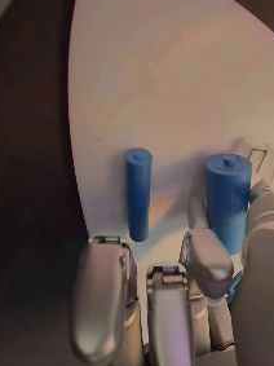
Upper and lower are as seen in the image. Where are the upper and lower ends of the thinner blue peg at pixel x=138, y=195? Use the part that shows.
x=139, y=148 and x=138, y=241
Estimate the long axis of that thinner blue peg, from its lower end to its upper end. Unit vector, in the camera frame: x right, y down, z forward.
[0.01, -0.84, -0.55]
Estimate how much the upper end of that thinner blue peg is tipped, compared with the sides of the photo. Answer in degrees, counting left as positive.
0
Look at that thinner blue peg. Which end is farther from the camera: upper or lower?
the lower end
